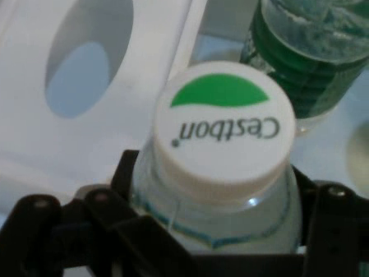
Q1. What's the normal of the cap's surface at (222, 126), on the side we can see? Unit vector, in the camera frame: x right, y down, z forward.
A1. (-0.03, -0.52, -0.85)

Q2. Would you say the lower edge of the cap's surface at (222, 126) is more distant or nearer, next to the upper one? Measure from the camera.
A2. Nearer

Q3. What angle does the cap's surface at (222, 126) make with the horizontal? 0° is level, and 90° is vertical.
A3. 11 degrees

